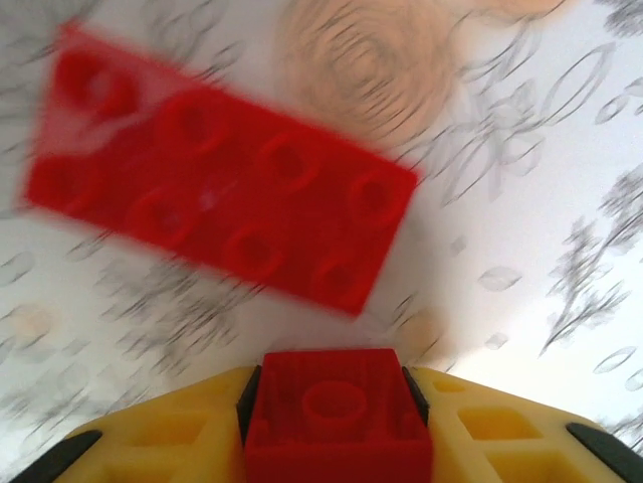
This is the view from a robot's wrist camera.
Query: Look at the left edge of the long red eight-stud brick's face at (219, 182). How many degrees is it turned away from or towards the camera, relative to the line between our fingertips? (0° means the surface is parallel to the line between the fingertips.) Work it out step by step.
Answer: Normal (right, down, forward): x=0.06, y=0.26, z=-0.96
Line between the fingertips: x=1.00, y=-0.02, z=-0.02
Result: Towards by 4 degrees.
